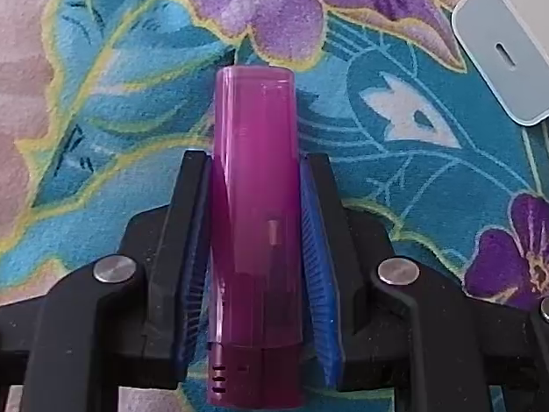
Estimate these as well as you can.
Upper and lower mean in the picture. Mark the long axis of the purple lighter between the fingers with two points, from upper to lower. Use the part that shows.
<260, 66> and <251, 408>

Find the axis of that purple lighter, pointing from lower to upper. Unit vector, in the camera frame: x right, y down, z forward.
(0.01, -0.99, 0.16)

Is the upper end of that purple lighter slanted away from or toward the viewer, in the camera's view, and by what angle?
Away by 7°

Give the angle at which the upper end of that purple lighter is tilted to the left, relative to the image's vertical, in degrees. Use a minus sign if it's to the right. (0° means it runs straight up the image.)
-2

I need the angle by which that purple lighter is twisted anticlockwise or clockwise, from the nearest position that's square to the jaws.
Clockwise by 2°

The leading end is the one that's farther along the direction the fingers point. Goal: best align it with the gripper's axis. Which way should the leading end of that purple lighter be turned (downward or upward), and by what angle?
Turn it down by 46°

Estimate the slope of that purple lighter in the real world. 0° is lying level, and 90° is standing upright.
0°

